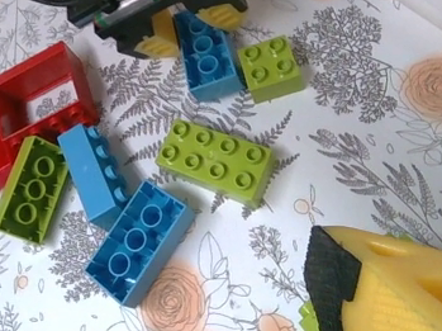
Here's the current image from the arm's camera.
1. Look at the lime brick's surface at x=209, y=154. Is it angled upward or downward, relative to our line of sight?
Upward
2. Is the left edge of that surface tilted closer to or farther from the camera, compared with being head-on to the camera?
Farther from the camera
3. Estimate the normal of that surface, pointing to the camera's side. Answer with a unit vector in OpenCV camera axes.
[-0.22, -0.35, -0.91]
